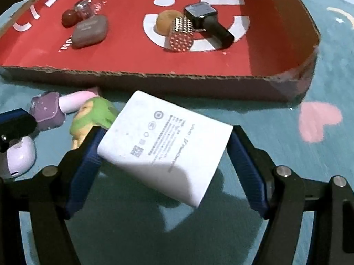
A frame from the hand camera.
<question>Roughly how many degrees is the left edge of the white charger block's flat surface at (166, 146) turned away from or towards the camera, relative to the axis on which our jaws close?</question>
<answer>away by 7°</answer>
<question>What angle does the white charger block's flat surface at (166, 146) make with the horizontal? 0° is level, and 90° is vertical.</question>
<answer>4°</answer>
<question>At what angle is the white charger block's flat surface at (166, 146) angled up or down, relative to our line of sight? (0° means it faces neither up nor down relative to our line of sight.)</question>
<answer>up by 21°</answer>
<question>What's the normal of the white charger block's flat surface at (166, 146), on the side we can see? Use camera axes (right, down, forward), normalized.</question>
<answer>(-0.07, -0.41, -0.91)</answer>
